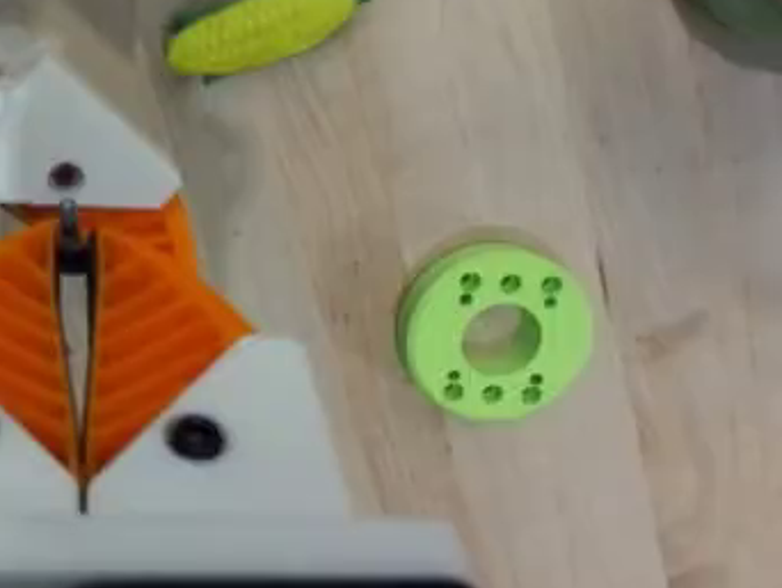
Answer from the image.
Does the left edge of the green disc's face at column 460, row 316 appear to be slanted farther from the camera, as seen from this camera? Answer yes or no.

No.

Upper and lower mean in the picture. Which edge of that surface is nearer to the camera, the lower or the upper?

Upper.

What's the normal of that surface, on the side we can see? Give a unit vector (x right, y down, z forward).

[0.33, 0.30, -0.89]

